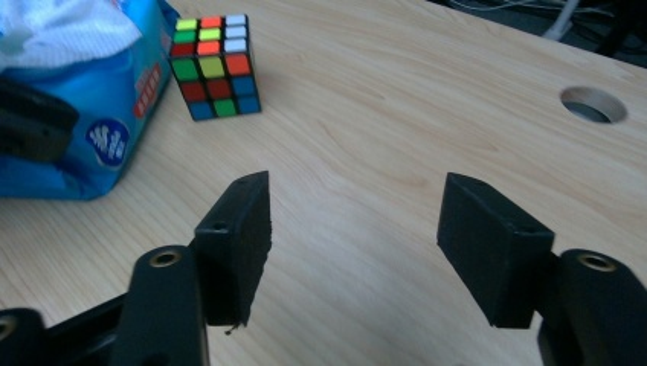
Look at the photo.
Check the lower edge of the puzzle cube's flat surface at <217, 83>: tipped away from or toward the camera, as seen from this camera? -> away from the camera
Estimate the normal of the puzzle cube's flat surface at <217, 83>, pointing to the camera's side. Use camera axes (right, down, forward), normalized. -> (0.16, 0.78, -0.60)
